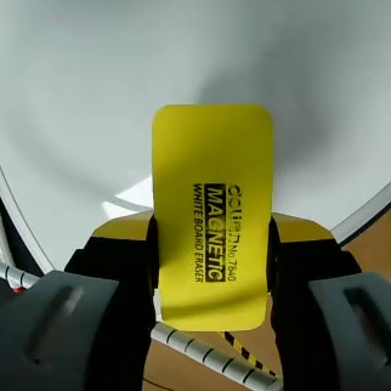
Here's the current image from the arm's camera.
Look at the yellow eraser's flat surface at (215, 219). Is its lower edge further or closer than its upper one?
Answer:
Further.
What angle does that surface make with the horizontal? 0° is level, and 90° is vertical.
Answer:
3 deg.
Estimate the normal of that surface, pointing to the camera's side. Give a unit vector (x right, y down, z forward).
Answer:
x=-0.06, y=0.21, z=-0.97
